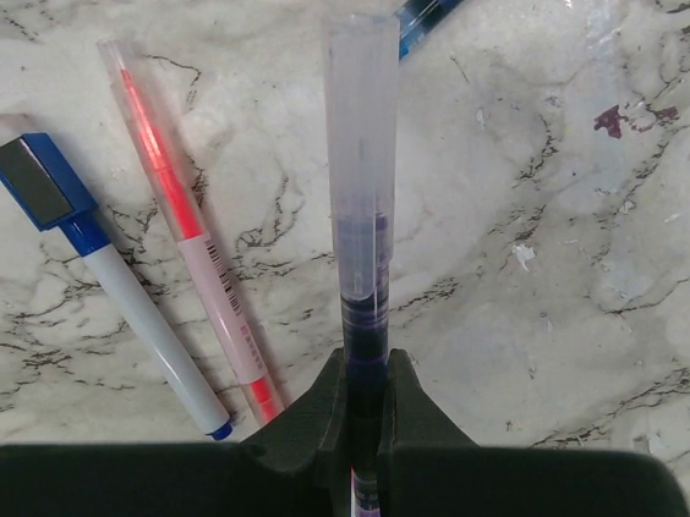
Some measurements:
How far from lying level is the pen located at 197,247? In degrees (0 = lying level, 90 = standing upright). 2°
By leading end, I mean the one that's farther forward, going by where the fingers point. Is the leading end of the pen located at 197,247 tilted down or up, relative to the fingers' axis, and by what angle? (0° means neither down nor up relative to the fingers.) 59° up
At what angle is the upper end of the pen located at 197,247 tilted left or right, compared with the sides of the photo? 23° left
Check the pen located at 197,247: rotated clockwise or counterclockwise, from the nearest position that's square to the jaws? counterclockwise
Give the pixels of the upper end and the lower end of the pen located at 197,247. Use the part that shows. 109,40 and 271,419
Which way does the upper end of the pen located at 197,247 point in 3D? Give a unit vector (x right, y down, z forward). x=-0.30, y=-0.93, z=-0.21
